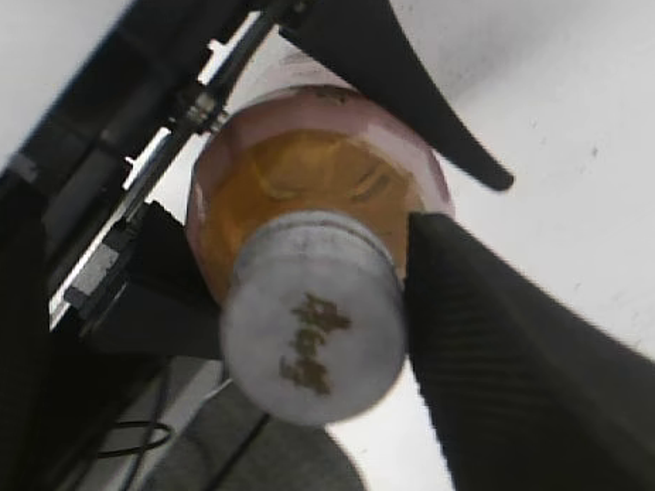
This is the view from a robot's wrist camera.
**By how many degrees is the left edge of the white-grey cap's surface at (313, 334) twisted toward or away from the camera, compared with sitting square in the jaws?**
9° away from the camera

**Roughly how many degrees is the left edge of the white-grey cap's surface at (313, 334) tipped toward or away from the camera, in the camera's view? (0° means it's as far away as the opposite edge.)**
2° away from the camera

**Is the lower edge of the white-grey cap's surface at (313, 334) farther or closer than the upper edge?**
farther

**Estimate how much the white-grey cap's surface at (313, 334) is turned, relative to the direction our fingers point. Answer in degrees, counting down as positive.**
-19

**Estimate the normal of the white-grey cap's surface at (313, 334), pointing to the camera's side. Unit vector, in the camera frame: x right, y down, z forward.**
(0.00, 0.26, -0.96)

